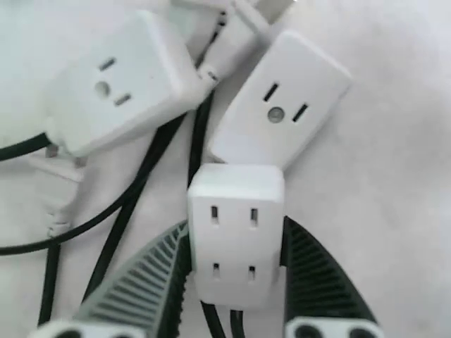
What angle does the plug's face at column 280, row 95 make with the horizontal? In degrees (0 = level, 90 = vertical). 4°
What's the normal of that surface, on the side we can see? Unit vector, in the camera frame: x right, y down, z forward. (-0.07, 0.34, -0.94)
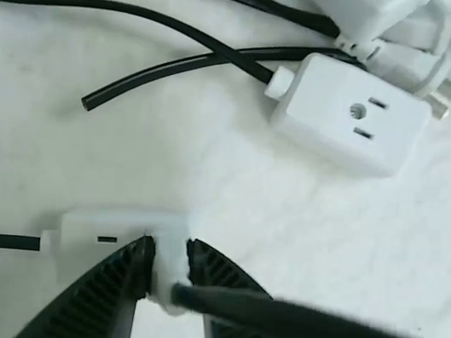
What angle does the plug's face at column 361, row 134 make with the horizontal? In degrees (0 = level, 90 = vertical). 5°
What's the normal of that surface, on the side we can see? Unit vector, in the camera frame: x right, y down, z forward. (0.09, 0.06, -0.99)
